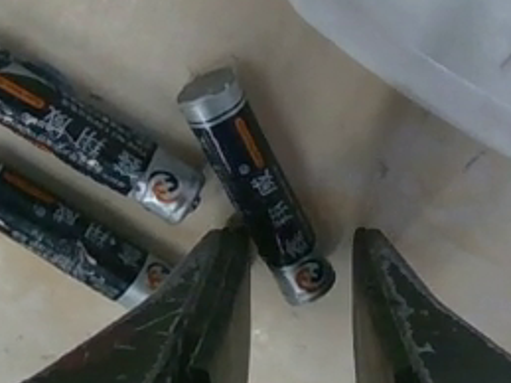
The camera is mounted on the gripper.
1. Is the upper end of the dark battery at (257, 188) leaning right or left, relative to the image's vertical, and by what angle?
left by 29°
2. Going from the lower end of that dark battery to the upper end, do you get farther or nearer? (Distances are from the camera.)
nearer
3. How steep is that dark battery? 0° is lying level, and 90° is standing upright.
0°
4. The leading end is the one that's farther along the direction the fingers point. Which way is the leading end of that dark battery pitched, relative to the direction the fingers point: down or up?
up
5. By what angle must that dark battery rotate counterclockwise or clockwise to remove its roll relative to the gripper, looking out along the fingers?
turn it clockwise by 25°
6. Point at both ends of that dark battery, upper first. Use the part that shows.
(196, 78) and (318, 298)
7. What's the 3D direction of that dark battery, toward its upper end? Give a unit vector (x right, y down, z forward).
[-0.43, -0.76, -0.48]
